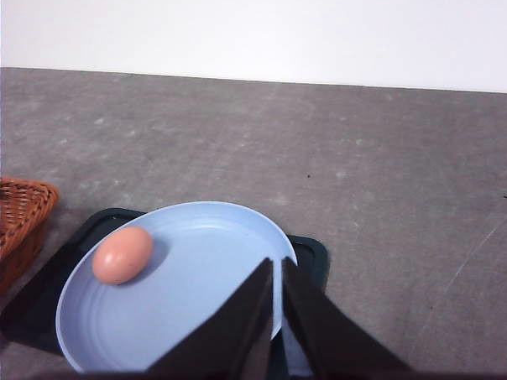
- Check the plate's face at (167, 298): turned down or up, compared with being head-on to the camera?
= up
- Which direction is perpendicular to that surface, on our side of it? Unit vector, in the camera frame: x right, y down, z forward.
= x=-0.06, y=-0.76, z=-0.64
